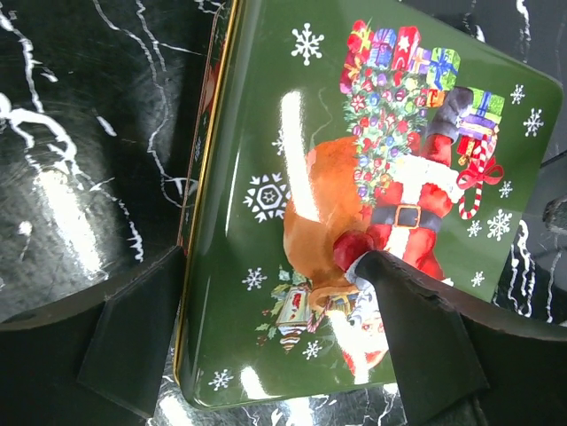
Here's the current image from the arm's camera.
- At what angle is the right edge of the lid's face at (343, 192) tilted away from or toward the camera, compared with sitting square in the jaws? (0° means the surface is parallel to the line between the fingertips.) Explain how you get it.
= Normal (right, down, forward): x=0.38, y=0.23, z=-0.90
Line between the fingertips: x=1.00, y=0.01, z=0.00
Result: 22° away from the camera
